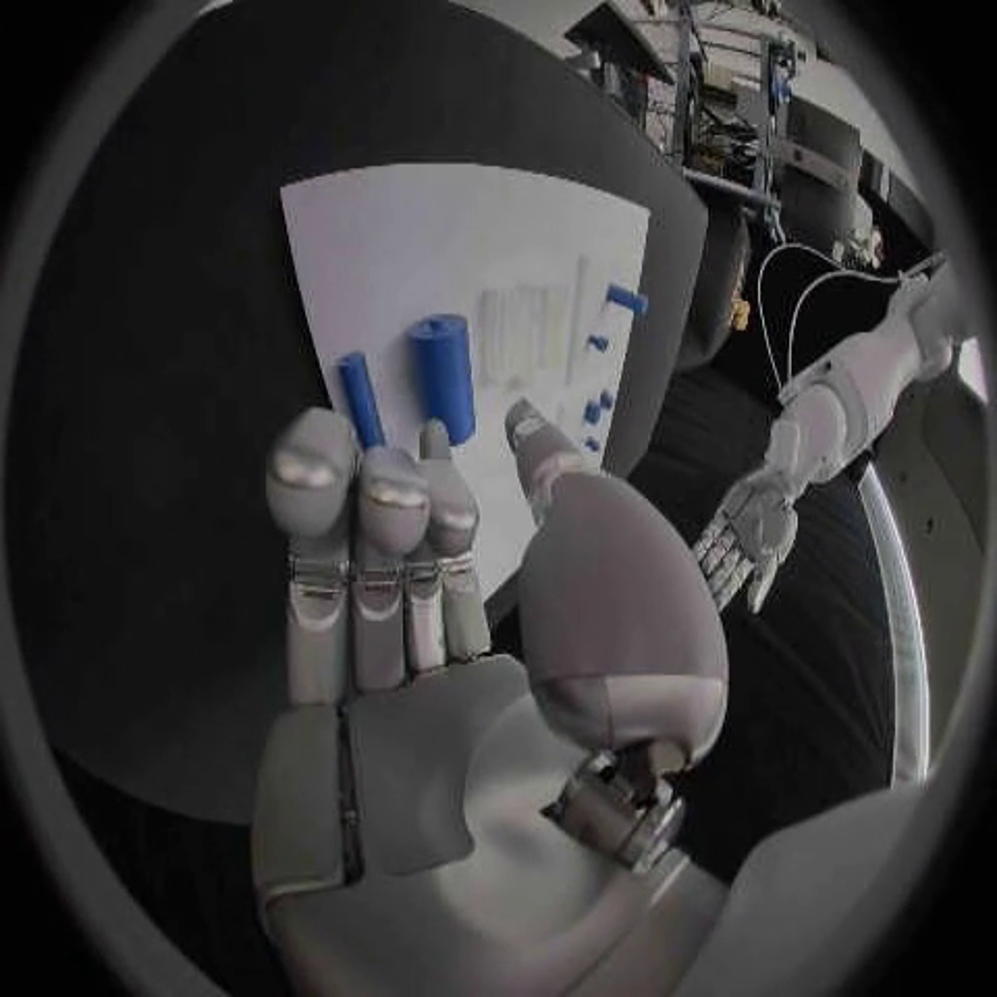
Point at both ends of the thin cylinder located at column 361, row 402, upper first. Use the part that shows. column 348, row 354 and column 376, row 449
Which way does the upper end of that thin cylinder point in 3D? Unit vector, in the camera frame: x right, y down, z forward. (-0.07, -0.74, -0.67)
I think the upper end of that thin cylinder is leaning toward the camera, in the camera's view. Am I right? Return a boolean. true
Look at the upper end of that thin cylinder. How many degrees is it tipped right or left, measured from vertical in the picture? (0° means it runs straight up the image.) left by 16°
